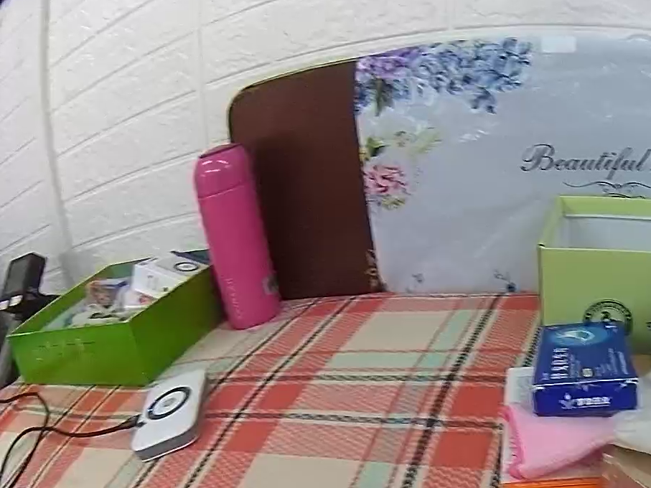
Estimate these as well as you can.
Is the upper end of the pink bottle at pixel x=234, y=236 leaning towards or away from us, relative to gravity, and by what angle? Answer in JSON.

{"direction": "towards", "degrees": 1}

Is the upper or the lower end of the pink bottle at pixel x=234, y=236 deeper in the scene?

Lower.

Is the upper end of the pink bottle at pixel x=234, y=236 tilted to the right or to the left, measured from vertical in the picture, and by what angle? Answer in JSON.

{"direction": "left", "degrees": 14}

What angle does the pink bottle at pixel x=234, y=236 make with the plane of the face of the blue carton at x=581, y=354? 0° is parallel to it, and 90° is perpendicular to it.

79 deg.

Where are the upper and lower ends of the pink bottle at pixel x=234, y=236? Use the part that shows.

x=215, y=147 and x=259, y=324

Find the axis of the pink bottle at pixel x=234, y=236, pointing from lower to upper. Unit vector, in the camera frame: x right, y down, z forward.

x=-0.23, y=-0.94, z=-0.26

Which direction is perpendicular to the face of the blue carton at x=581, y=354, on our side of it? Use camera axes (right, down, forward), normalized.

x=-0.22, y=-0.97, z=-0.07

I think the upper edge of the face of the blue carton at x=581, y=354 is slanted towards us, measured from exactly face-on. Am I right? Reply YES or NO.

NO

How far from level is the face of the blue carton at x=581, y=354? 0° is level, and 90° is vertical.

11 deg.

